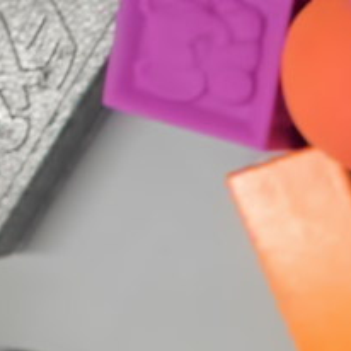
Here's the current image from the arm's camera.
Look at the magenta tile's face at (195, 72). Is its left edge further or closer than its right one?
Further.
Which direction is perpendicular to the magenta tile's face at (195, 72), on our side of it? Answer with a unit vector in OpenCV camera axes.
(-0.34, -0.02, -0.94)
